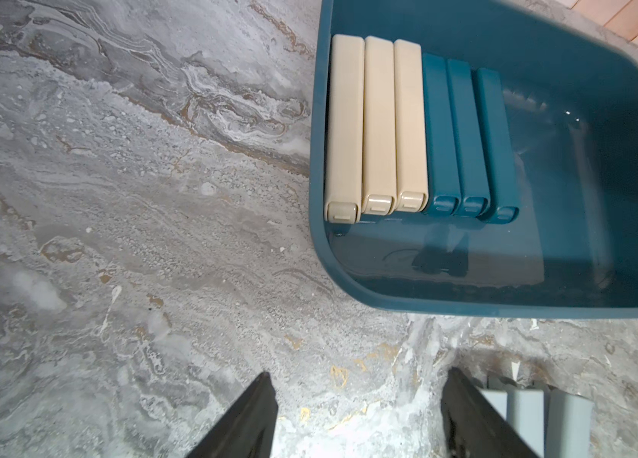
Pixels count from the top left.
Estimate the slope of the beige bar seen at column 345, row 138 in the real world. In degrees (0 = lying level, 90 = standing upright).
2°.

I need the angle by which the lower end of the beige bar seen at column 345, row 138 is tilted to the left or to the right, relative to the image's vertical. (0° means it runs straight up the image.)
1° to the left.

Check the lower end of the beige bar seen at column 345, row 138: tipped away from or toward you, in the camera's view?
Toward me.

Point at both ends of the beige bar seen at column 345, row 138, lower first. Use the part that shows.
column 343, row 223 and column 348, row 35

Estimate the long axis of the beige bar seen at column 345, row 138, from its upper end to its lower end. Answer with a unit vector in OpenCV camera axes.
x=-0.05, y=0.98, z=-0.19

